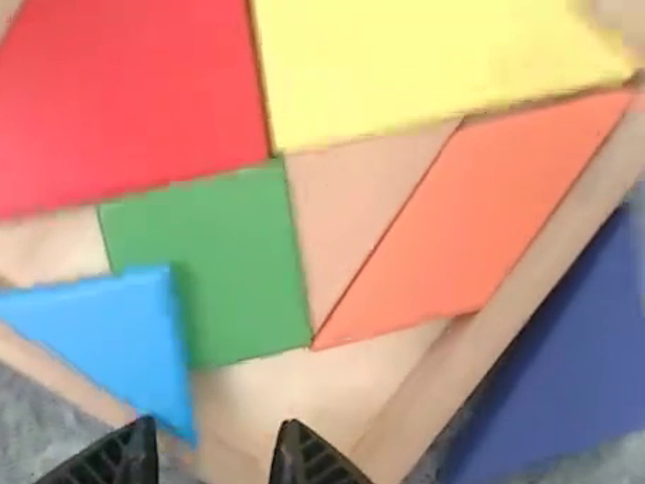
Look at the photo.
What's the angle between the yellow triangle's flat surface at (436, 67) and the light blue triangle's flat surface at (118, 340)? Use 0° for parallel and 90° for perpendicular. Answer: 2°
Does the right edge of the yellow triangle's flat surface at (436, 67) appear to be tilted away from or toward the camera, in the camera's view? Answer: away from the camera
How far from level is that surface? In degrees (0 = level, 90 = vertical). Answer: 2°
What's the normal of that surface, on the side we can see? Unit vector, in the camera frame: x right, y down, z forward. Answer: (0.26, 0.06, -0.96)
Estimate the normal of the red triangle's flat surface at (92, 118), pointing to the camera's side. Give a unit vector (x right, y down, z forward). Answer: (0.28, 0.10, -0.96)
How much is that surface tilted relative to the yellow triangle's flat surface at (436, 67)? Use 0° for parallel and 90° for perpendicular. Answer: 3°
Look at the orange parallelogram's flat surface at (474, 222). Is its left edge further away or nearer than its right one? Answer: nearer
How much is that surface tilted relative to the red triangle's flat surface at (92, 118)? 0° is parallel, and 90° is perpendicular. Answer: 2°
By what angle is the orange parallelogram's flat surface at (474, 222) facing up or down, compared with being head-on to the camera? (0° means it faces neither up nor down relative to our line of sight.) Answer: down by 4°
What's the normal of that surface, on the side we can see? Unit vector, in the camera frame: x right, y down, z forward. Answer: (0.25, 0.08, -0.96)
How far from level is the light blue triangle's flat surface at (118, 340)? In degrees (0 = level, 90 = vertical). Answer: 0°
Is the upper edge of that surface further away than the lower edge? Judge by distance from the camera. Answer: no
